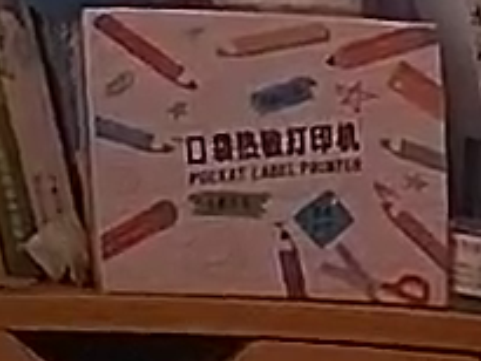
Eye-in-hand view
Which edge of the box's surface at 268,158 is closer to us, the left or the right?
Left.
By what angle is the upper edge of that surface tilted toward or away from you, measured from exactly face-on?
2° away.
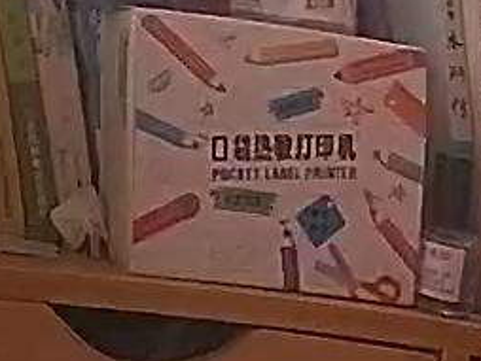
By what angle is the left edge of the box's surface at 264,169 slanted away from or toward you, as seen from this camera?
18° toward.
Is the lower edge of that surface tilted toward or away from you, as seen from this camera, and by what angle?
3° away.
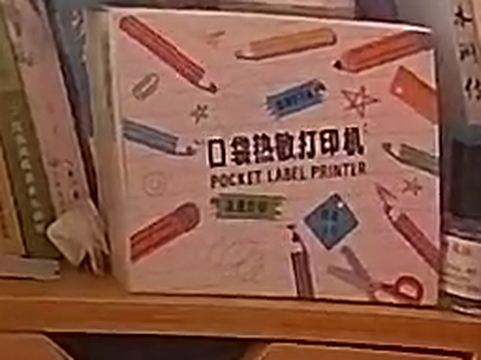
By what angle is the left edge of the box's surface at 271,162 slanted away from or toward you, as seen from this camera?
17° toward.
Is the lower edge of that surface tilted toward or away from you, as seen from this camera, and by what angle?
5° away.
